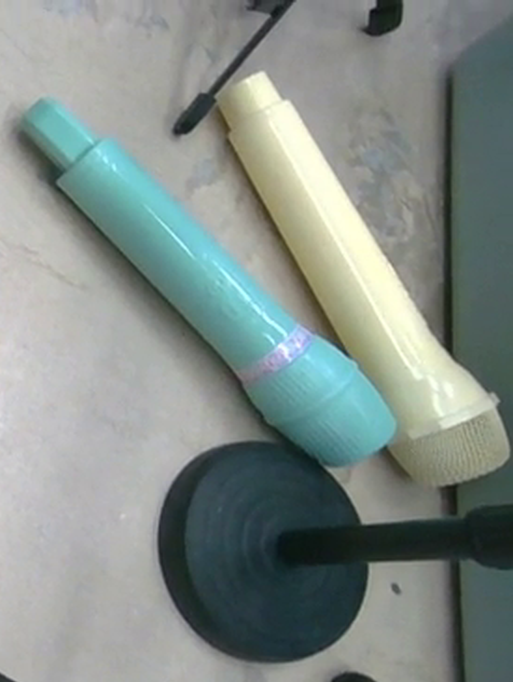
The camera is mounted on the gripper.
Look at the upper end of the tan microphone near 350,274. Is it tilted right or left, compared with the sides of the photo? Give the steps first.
Ends: upper 234,85; lower 475,478
Result: left

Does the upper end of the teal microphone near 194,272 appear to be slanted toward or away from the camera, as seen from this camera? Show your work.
Ends: upper 32,107; lower 371,454
Axis, lower to upper (right, down, forward): (-0.63, -0.75, -0.22)
Result: toward

